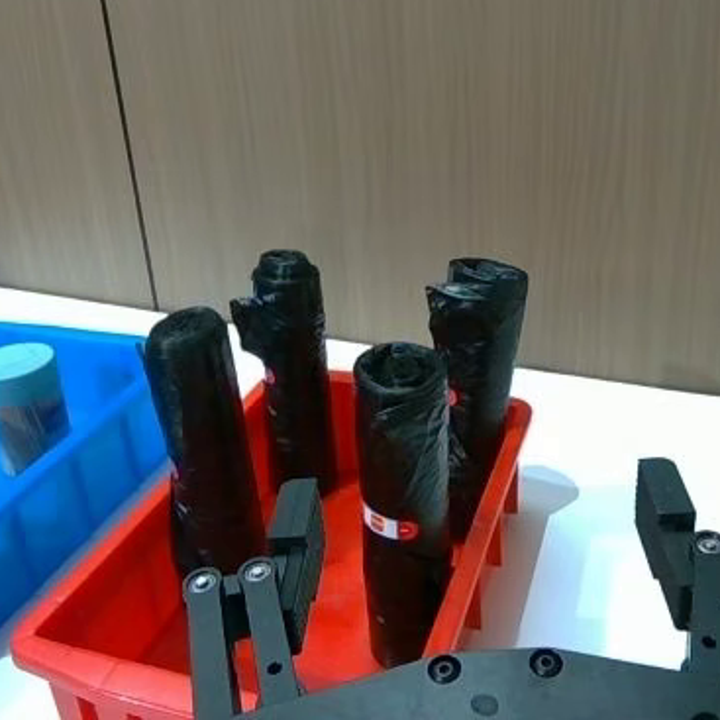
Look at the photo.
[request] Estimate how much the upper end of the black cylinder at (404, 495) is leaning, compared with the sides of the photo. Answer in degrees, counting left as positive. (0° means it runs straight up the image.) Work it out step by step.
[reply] Ends: upper (405, 344); lower (402, 665)
Result: 0
